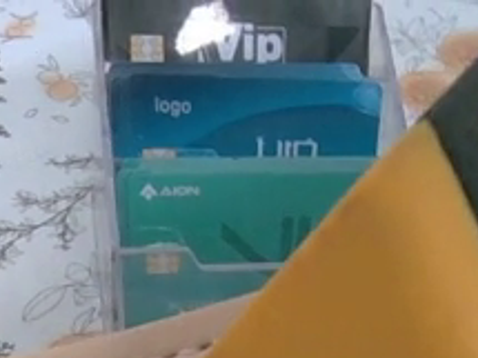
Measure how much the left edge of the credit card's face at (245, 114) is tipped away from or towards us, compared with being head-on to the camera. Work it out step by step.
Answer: Normal (right, down, forward): (0.19, -0.01, -0.98)
Result: 12 degrees towards
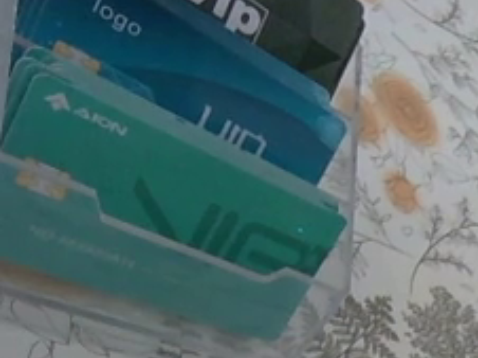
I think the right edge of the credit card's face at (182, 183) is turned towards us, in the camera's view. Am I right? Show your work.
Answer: Normal (right, down, forward): (0.27, 0.39, -0.88)
Result: No
